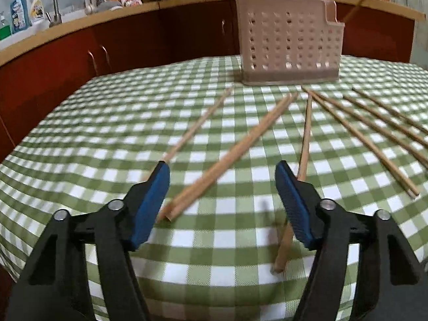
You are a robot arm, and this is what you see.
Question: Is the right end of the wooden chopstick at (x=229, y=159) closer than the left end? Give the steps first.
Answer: Ends: right (x=296, y=92); left (x=158, y=222)
Axis, left to right (right, down, forward): (0.64, -0.57, 0.51)
Result: No

